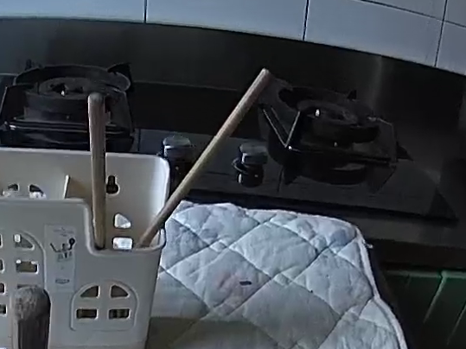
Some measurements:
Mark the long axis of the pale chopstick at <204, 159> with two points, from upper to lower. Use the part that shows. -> <268, 70> and <137, 247>
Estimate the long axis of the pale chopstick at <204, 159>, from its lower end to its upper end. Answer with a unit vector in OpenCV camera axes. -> x=0.61, y=-0.79, z=-0.06
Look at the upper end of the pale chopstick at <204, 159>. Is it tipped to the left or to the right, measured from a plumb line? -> To the right
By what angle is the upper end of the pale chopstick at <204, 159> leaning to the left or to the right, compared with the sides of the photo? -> 36° to the right
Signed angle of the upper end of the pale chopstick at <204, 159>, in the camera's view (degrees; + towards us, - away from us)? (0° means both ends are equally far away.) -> 4
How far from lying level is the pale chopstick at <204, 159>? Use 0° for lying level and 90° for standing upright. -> 55°
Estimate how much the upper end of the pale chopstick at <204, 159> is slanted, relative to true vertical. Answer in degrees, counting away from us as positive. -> 20
